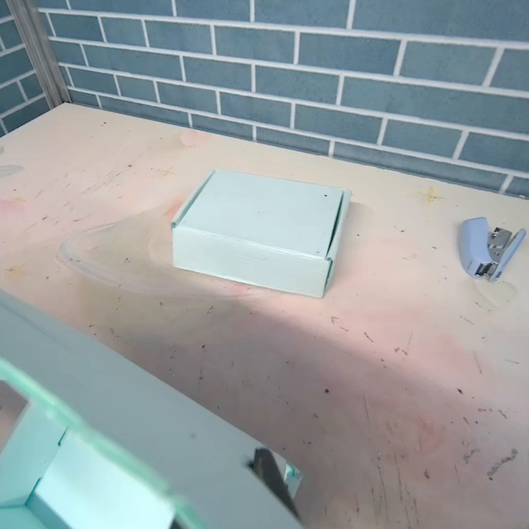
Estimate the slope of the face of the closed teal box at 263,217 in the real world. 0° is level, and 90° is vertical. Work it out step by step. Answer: Normal (right, down, forward): [0.01, -0.70, -0.71]
Up: [0.01, -0.71, -0.71]
Result: 0 degrees
